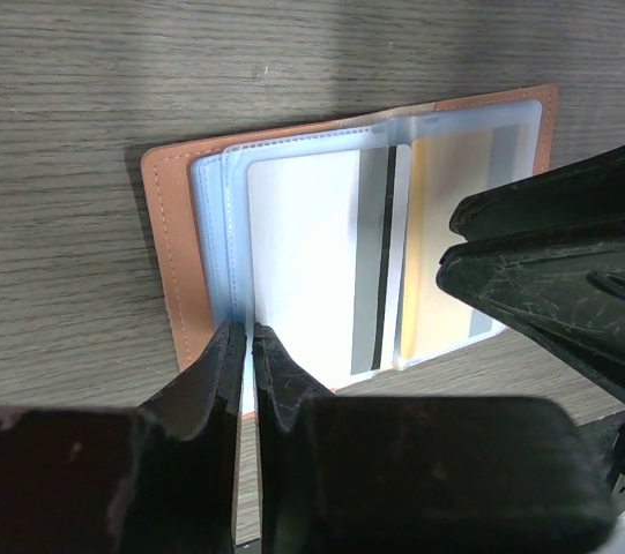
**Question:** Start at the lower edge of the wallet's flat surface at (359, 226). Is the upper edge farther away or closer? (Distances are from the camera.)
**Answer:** Closer

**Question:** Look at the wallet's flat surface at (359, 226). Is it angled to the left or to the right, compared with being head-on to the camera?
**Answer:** Right

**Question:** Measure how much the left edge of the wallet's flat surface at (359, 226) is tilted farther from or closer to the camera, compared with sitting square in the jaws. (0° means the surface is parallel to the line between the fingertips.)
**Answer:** 22 degrees closer

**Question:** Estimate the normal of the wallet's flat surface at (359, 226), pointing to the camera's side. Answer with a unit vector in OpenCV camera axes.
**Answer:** [0.48, 0.30, -0.82]

